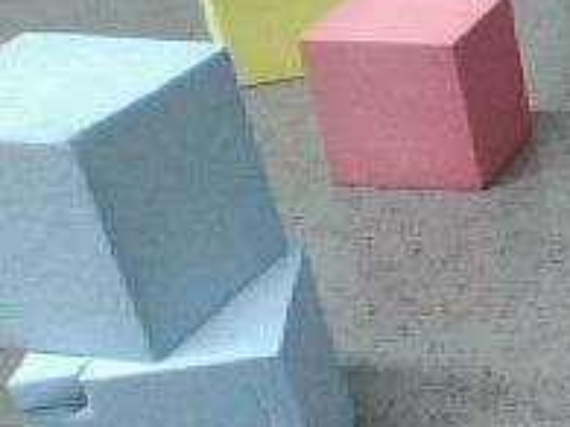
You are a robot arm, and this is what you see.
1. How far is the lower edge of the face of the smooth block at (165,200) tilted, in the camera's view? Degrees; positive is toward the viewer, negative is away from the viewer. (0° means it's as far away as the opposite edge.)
-1
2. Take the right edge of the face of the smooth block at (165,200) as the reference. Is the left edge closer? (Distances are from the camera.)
Yes.
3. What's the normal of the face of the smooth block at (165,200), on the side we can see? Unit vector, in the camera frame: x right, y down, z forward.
x=0.81, y=0.02, z=-0.58
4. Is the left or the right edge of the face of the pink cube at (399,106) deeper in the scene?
Left.
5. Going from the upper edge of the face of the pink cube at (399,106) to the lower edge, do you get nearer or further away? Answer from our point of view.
Further away.
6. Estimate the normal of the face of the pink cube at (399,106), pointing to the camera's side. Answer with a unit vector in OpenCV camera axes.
x=-0.43, y=0.47, z=-0.77
